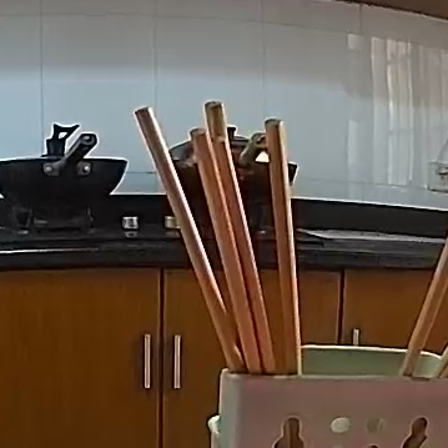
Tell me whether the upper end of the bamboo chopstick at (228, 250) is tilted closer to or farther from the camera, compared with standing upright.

closer

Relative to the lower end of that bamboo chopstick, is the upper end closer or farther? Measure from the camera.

closer

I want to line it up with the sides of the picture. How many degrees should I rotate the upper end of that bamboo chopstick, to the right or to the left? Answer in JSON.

{"turn": "right", "degrees": 13}

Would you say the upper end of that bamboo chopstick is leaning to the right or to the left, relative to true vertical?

left

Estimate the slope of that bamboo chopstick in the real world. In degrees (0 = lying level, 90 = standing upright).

64°

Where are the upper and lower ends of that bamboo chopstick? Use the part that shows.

(198, 128) and (254, 374)

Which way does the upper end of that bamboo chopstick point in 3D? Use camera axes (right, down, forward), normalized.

(-0.19, -0.90, -0.40)

